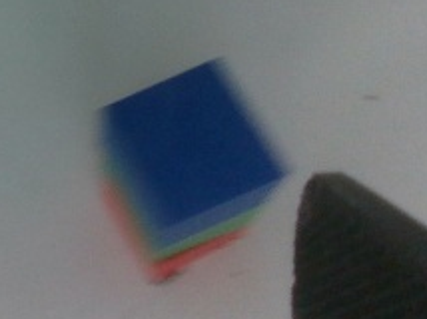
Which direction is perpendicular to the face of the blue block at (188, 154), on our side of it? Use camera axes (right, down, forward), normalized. x=0.17, y=-0.22, z=-0.96
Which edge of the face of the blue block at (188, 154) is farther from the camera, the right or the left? the right edge
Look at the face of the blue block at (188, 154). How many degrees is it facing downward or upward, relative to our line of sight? 13 deg upward
